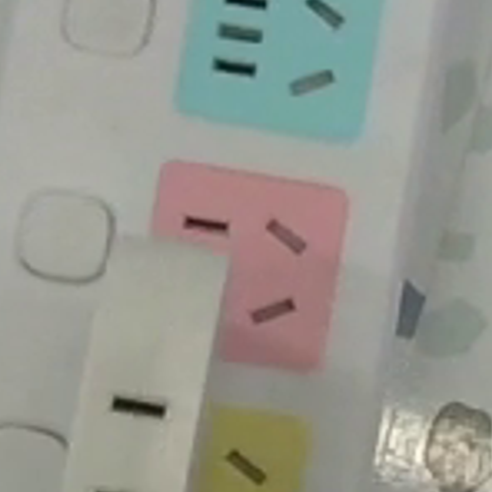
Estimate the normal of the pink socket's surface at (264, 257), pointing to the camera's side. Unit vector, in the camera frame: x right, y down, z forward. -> (-0.03, -0.23, -0.97)
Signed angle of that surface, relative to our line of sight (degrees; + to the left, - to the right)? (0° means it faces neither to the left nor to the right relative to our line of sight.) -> 1
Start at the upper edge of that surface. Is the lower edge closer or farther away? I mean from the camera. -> closer
